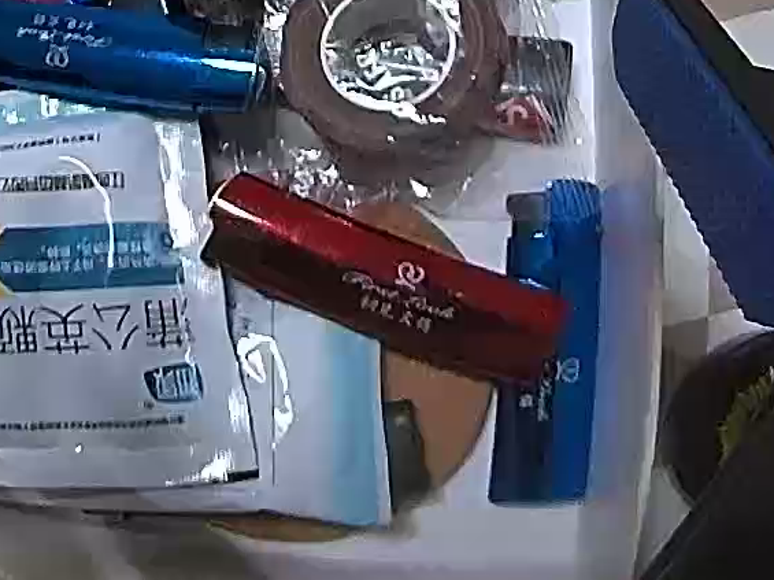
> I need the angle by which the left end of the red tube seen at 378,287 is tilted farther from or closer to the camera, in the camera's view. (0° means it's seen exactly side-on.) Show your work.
Ends: left 207,208; right 554,351
Axis, right to left (right, down, forward): x=-0.90, y=-0.41, z=-0.13
Result: Closer by 7 degrees.
